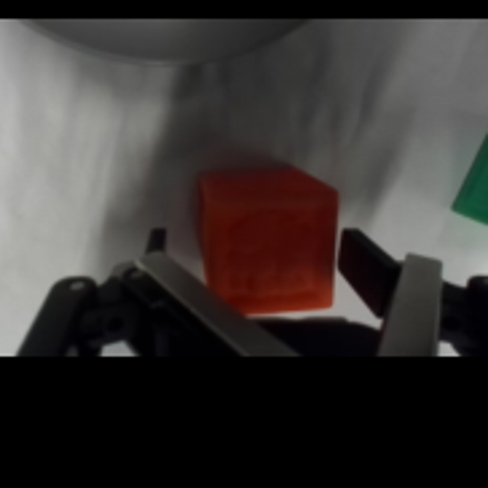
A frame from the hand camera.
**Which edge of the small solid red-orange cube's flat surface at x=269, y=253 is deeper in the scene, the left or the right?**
the right edge

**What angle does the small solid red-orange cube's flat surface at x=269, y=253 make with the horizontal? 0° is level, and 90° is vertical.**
1°

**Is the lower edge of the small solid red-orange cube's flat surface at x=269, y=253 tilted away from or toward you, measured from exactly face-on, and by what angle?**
26° away from me

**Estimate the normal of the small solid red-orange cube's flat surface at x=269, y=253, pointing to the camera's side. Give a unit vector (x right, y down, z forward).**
[0.17, 0.40, -0.90]

